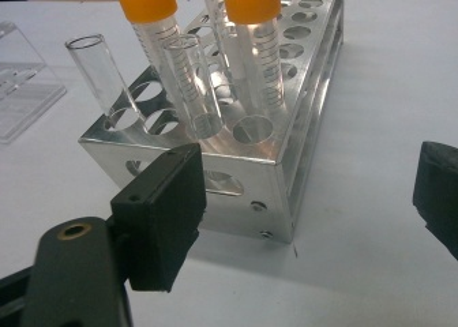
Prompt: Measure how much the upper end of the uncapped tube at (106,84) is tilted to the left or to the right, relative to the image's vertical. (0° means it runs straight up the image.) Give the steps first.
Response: Ends: upper (80,36); lower (128,125)
Result: to the left by 29°

